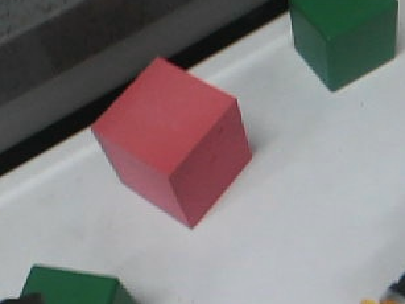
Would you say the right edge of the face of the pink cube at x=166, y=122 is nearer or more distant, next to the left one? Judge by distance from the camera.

Nearer

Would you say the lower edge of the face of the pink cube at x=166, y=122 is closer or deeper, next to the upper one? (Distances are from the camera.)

Closer

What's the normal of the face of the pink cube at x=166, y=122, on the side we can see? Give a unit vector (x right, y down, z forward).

[-0.22, -0.50, -0.84]

